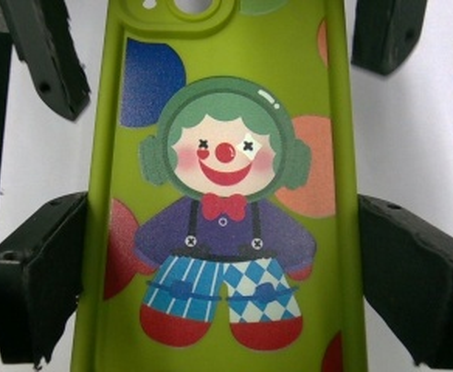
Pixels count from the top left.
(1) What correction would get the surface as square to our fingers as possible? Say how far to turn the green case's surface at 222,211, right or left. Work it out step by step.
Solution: Normal (right, down, forward): [0.07, -0.17, -0.98]
Fingers: [-0.12, -0.31, 0.94]
Result: Turn it 4 degrees right.
